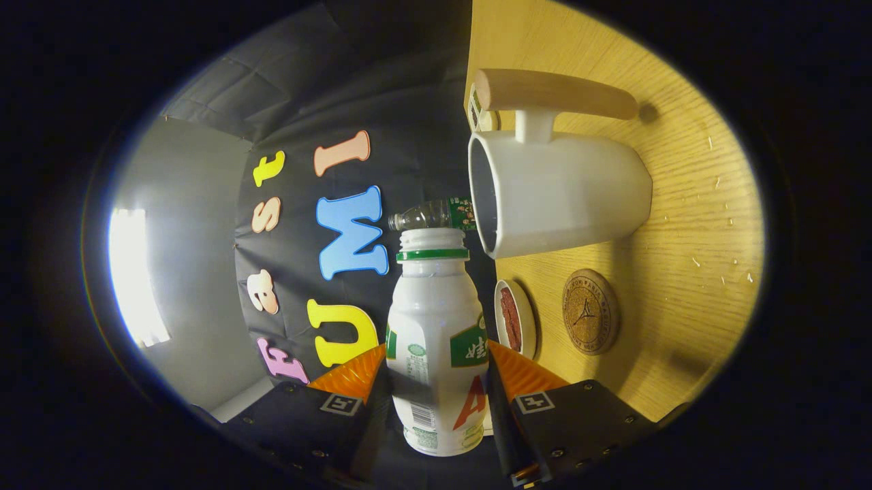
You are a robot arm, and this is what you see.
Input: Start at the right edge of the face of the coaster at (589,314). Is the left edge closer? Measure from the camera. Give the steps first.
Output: Normal (right, down, forward): (-0.99, 0.11, 0.00)
Result: nope
